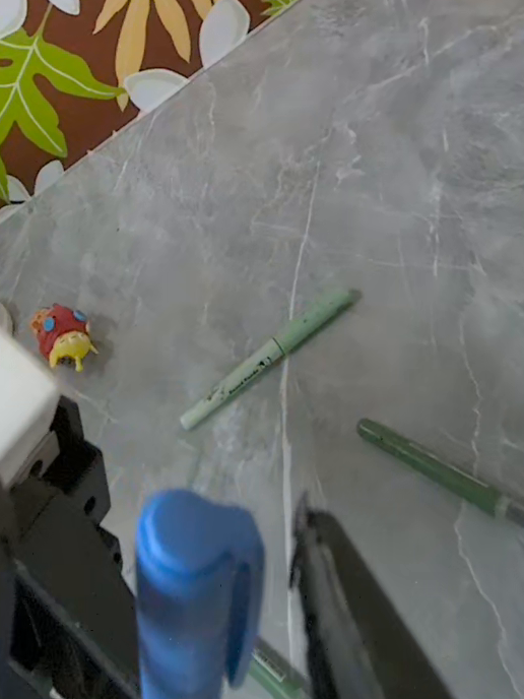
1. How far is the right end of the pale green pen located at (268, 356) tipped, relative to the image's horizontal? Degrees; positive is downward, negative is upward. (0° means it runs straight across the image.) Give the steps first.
Ends: right (354, 286); left (182, 426)
Result: -39
